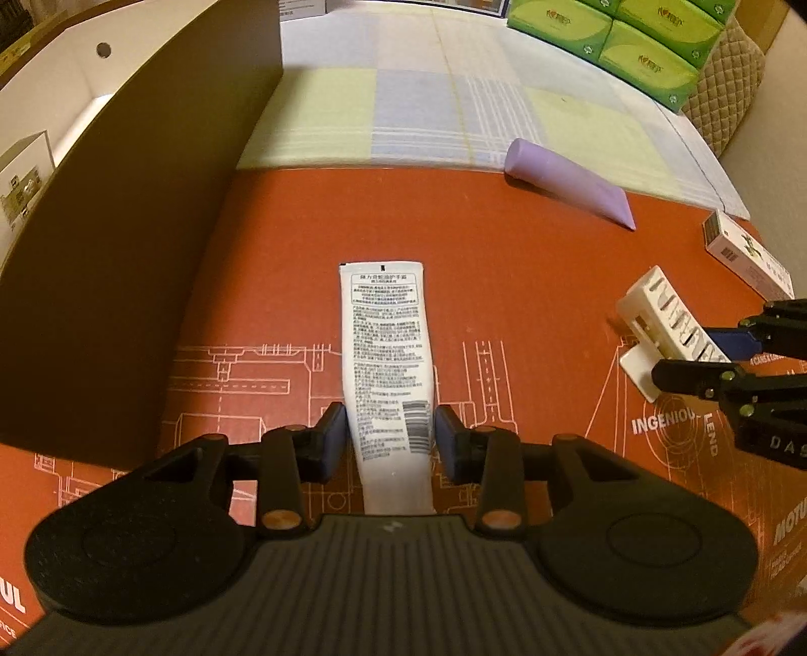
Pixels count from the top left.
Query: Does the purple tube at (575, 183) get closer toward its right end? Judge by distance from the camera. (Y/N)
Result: N
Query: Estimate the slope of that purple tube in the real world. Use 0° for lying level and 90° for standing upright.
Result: 10°
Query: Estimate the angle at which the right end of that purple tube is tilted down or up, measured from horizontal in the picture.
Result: down by 28°
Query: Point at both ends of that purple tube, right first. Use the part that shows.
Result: (639, 221) and (508, 150)
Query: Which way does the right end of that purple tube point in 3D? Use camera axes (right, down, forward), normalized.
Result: [0.94, 0.29, 0.17]
